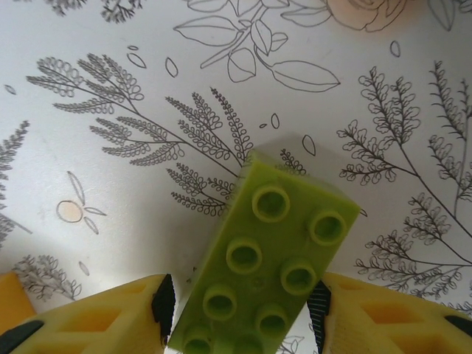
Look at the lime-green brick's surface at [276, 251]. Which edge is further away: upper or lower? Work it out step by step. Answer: Normal (right, down, forward): (-0.01, 0.27, -0.96)
Result: Lower
